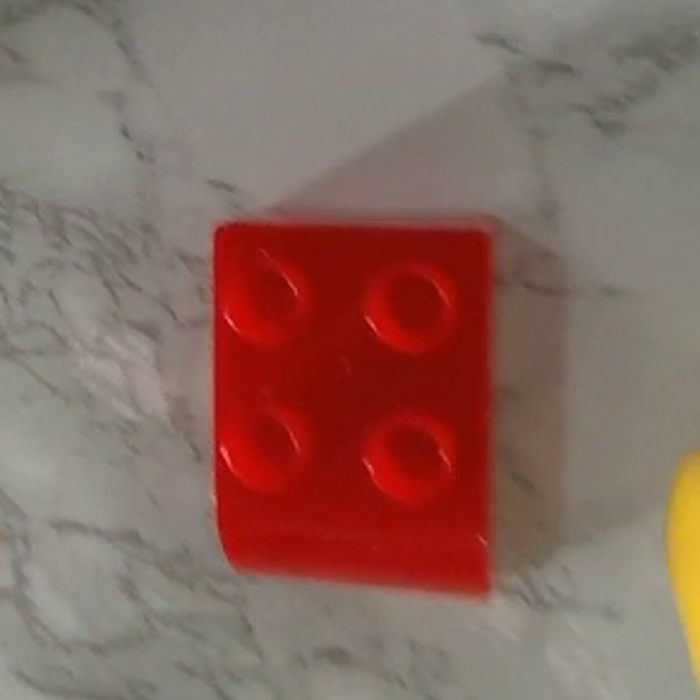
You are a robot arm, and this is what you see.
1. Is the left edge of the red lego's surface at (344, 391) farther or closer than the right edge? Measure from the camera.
Farther
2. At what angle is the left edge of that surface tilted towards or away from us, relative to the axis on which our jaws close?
Away from us by 13 degrees
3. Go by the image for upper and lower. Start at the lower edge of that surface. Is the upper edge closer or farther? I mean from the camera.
Closer
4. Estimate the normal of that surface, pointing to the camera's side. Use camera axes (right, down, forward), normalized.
(-0.21, 0.17, -0.96)
